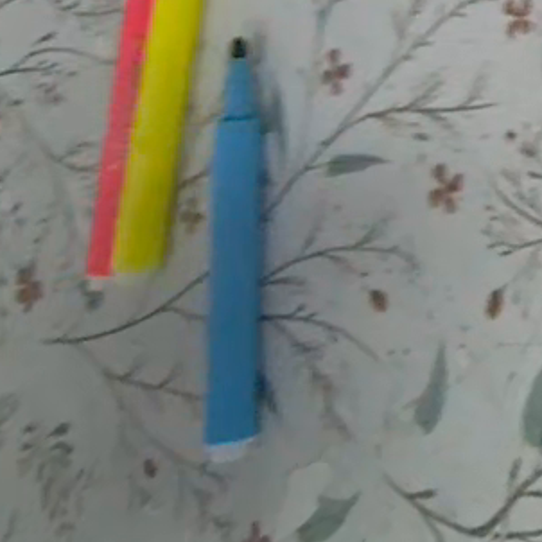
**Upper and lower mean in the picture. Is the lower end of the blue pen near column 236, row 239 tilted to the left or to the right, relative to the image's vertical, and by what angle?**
To the left by 1°.

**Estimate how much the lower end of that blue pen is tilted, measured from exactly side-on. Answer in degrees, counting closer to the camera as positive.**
-3

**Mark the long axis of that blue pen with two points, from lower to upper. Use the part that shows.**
column 231, row 459 and column 241, row 38

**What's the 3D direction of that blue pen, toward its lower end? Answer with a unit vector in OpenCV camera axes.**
[0.05, 1.00, 0.07]

